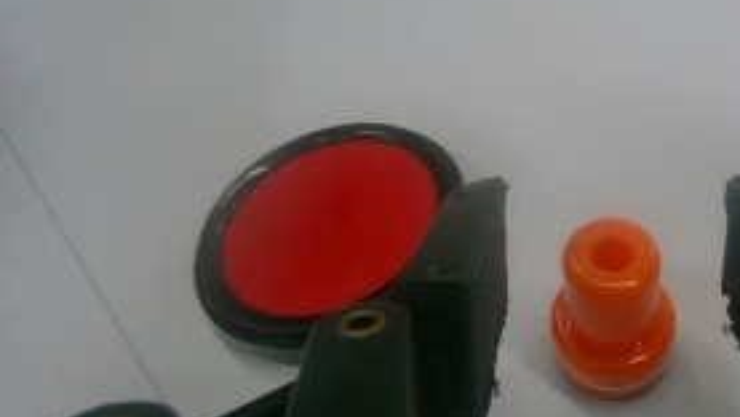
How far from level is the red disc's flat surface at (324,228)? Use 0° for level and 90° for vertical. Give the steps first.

Normal (right, down, forward): [-0.33, -0.62, -0.71]
Up: [-0.33, -0.61, -0.72]
Result: 0°.

